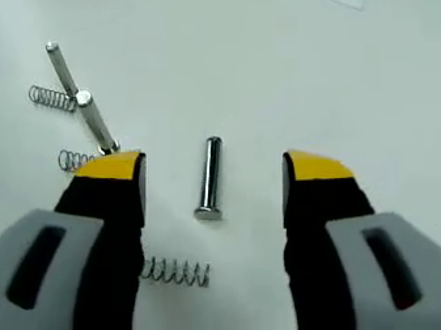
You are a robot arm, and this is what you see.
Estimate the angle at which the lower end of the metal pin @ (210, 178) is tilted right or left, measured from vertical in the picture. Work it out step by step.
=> Ends: lower (207, 219); upper (214, 136)
Result: 5° left.
